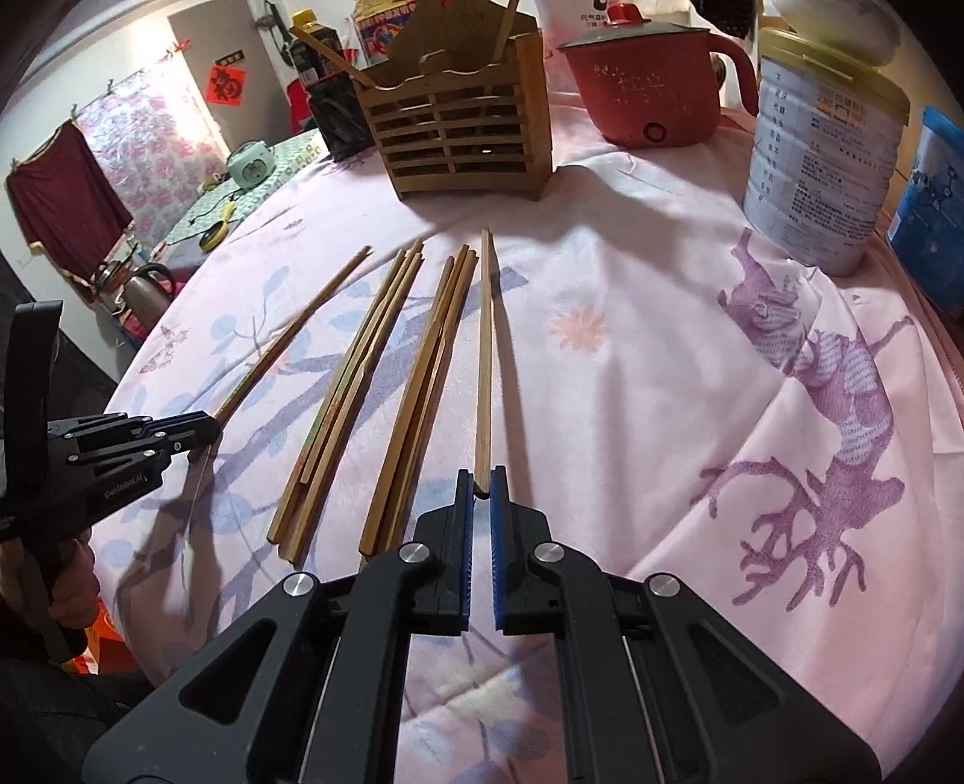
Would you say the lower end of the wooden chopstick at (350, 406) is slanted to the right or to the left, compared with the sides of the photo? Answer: Left
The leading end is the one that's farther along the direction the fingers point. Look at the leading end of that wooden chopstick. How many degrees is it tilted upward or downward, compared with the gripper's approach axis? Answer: 44 deg up
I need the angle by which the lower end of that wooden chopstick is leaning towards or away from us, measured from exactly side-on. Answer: 26 deg towards
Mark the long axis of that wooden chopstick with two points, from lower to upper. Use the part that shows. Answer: (294, 564) and (421, 253)
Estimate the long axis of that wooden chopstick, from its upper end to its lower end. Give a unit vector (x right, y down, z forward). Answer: (-0.21, 0.84, -0.49)
